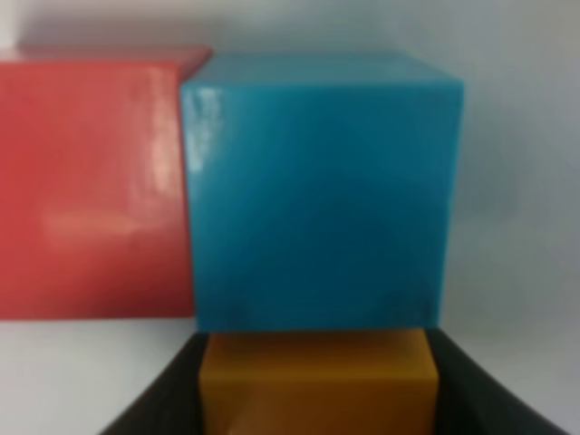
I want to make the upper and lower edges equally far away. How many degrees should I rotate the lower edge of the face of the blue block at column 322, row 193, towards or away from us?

turn it 15 deg towards us

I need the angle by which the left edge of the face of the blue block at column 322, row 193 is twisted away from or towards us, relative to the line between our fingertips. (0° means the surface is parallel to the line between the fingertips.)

2 deg away from us

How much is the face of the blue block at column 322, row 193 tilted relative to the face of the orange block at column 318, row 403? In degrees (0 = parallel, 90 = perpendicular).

4 deg

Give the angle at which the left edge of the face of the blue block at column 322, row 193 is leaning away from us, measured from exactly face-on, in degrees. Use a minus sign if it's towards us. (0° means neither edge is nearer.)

-3

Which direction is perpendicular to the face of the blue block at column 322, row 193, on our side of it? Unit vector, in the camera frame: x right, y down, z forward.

x=0.00, y=0.31, z=-0.95

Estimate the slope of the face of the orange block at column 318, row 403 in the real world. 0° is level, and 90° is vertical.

3 deg

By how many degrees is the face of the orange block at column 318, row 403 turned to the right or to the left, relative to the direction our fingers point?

2 deg to the left

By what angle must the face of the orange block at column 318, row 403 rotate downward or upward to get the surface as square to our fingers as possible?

turn it 1 deg downward

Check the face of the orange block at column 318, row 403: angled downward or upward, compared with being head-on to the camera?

downward

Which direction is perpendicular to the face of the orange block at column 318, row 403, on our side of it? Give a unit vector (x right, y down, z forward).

x=-0.01, y=0.37, z=-0.93

